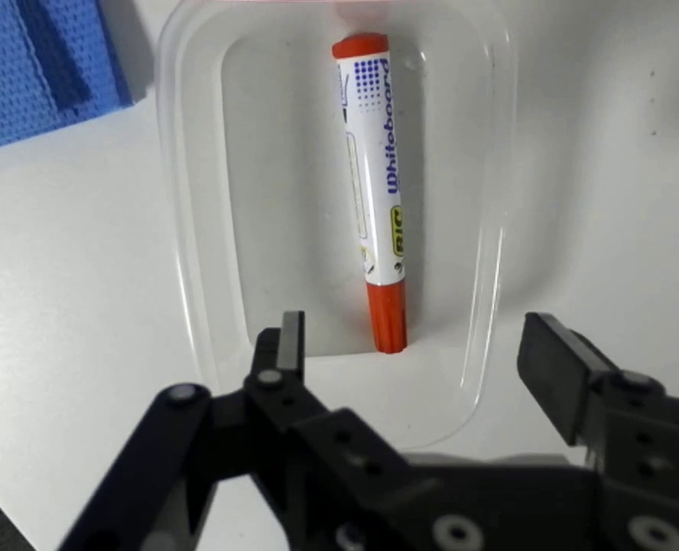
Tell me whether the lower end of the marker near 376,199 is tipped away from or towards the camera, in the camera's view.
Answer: away
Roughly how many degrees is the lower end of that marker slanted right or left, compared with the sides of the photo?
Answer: 5° right
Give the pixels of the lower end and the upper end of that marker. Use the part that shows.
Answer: 390,353 and 361,33
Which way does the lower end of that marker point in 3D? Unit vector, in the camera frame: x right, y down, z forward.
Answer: (0.11, 0.92, 0.38)
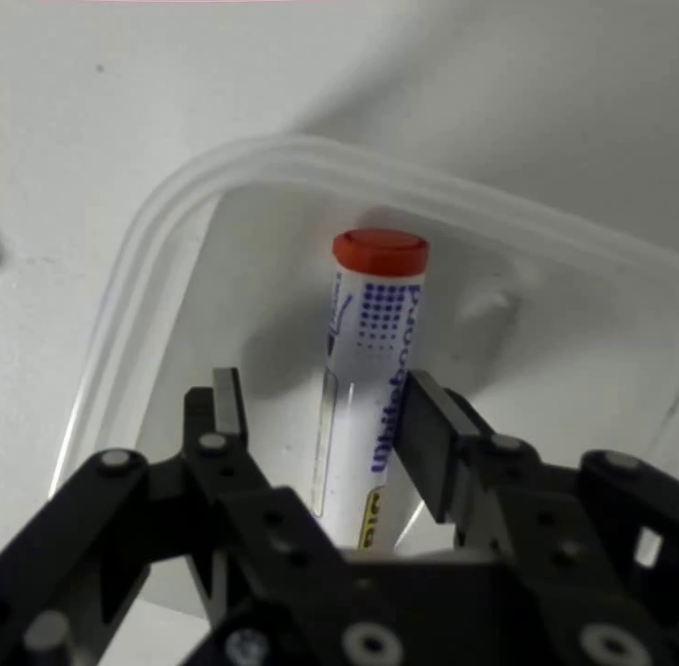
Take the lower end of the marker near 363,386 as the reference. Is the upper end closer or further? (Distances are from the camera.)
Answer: closer
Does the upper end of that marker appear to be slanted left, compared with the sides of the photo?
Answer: no
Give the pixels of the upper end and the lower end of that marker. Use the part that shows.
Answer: 386,229 and 340,547
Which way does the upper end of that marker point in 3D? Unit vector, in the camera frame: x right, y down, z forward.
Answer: (0.11, -0.91, -0.39)
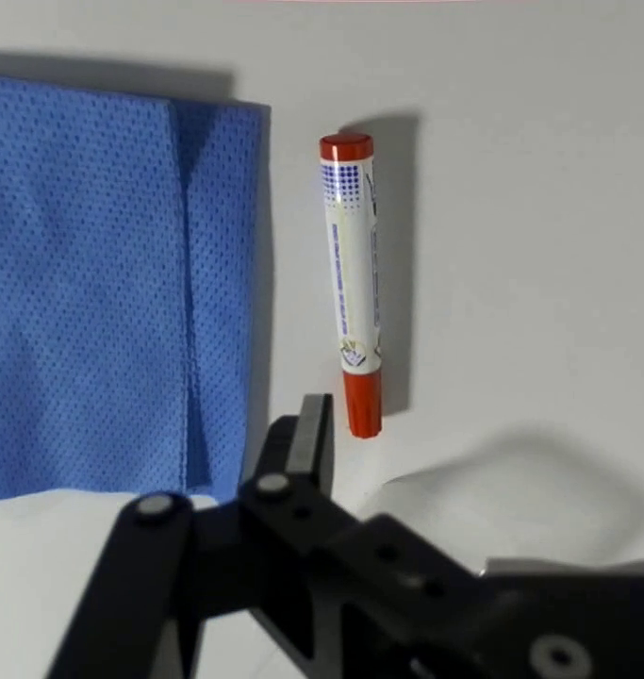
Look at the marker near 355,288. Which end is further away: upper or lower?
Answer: lower
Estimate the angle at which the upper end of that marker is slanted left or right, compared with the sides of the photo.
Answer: 4° left
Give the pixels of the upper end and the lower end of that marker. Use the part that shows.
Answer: 346,133 and 365,437
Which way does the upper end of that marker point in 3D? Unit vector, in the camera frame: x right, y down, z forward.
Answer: (-0.08, -0.87, -0.49)
